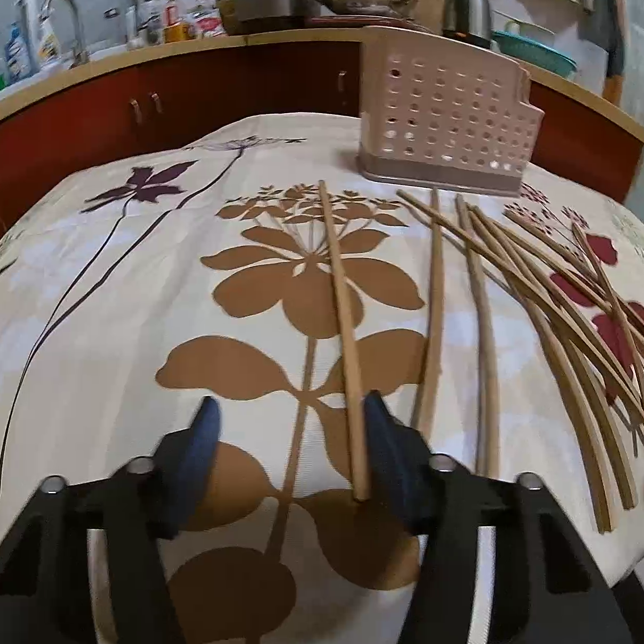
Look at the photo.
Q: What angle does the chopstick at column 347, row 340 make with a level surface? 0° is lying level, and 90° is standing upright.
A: 0 deg.
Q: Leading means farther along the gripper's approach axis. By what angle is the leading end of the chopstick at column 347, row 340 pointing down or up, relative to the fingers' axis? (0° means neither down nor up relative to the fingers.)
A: Up by 34 deg.
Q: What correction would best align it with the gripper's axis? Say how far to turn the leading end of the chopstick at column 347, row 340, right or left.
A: Turn it left by 1 deg.
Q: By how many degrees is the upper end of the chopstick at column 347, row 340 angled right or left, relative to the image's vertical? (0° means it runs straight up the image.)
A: Left by 7 deg.
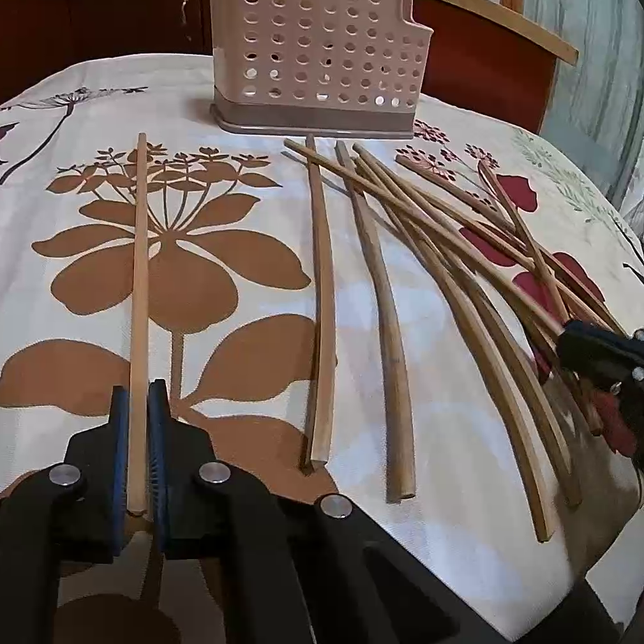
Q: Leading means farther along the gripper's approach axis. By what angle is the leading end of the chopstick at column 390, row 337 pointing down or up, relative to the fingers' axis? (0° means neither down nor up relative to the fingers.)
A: Up by 35 deg.
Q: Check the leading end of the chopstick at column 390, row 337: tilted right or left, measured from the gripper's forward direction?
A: Right.
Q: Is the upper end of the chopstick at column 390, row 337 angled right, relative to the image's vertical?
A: Nope.
